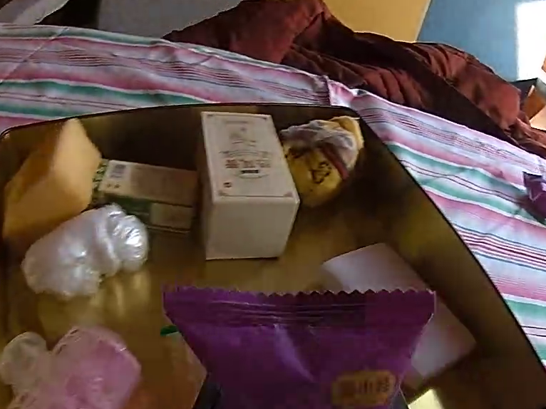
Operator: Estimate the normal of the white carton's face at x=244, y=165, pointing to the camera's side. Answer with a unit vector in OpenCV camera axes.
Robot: x=0.20, y=-0.72, z=-0.67
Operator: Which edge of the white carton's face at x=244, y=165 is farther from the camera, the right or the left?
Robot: right
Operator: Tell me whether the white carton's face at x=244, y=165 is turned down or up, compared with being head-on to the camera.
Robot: up
